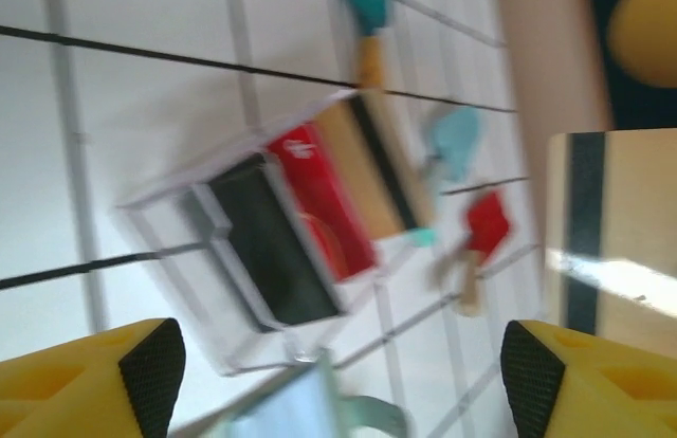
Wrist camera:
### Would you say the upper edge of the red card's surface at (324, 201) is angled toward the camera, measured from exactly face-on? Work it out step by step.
Normal (right, down, forward): [0.19, 0.31, -0.93]
Result: Yep.

